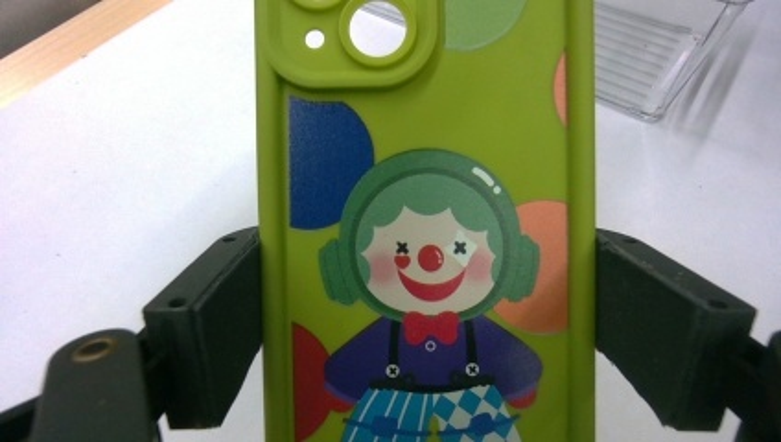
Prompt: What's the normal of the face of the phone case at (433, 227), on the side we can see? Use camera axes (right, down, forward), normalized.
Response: (0.00, 0.04, -1.00)

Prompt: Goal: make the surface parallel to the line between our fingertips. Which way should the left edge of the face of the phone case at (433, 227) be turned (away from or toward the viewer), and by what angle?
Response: 0 degrees.

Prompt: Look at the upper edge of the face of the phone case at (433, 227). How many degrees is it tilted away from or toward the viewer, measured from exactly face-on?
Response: Toward the viewer by 3 degrees.

